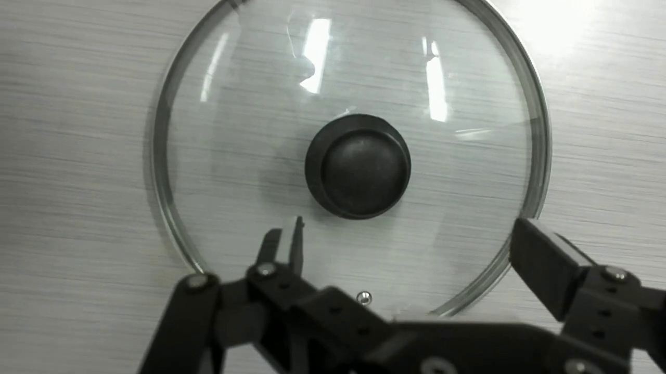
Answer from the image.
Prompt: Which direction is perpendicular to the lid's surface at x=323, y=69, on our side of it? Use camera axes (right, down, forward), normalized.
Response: [0.05, 0.16, -0.99]

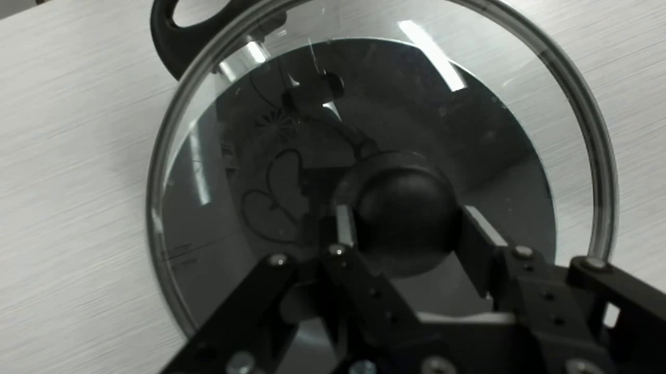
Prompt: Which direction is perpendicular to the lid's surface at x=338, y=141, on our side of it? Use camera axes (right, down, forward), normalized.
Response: [0.04, 0.04, -1.00]

